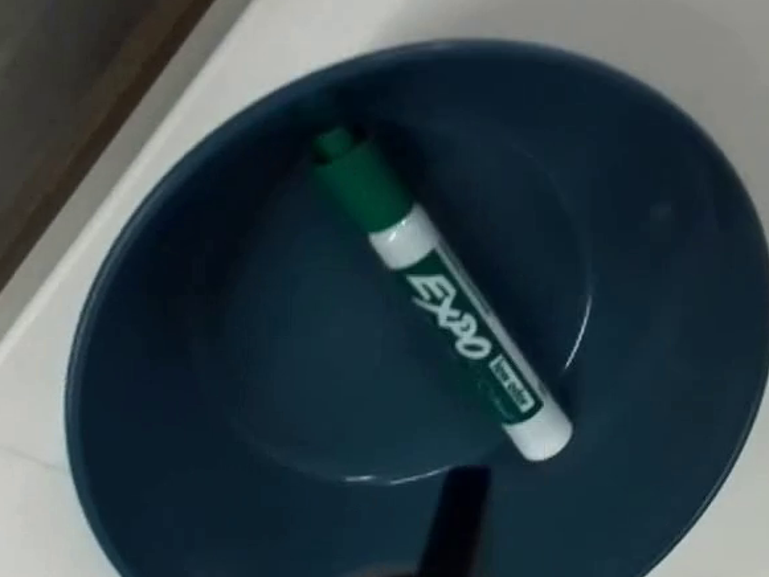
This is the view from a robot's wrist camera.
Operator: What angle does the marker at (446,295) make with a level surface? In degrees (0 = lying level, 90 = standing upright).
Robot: 1 deg
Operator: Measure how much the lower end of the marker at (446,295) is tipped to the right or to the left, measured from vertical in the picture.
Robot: right by 35 deg
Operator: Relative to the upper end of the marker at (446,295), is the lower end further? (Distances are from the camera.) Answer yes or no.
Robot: yes
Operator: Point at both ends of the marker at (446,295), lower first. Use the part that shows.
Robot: (557,452) and (327,129)
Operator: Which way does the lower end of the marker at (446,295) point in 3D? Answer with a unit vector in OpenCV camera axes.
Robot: [0.53, 0.71, 0.46]
